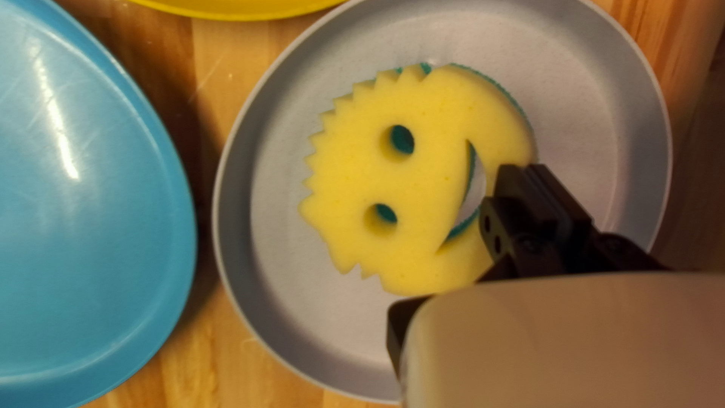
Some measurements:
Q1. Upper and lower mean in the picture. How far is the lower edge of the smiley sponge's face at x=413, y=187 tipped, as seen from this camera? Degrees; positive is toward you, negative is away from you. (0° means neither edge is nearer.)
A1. -13

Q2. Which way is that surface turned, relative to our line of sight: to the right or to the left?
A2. Left

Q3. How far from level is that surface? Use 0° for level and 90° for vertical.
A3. 27°

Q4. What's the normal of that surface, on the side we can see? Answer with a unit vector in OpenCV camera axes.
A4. [-0.30, 0.26, -0.92]

